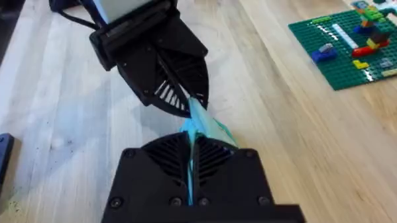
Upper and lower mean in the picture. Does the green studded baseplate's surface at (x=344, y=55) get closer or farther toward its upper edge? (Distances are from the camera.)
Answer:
farther
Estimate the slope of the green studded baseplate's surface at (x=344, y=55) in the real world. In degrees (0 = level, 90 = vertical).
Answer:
1°
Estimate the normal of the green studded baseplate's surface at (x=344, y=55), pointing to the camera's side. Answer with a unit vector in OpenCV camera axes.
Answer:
(-0.11, -0.57, -0.81)
